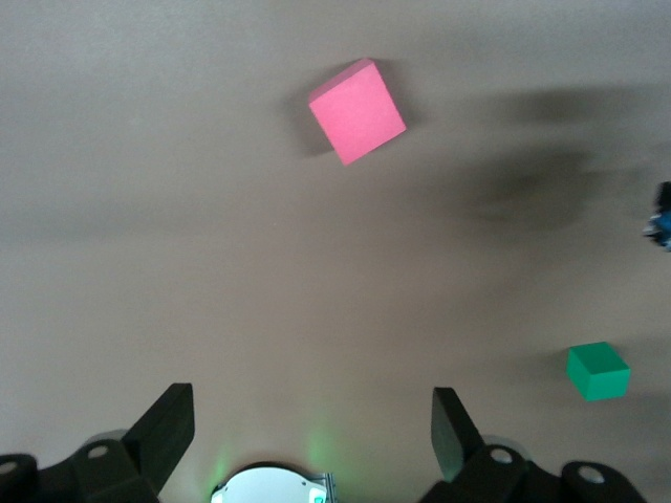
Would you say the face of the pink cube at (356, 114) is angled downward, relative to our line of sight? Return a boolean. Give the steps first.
Normal (right, down, forward): [0.02, 0.47, -0.88]
Result: true
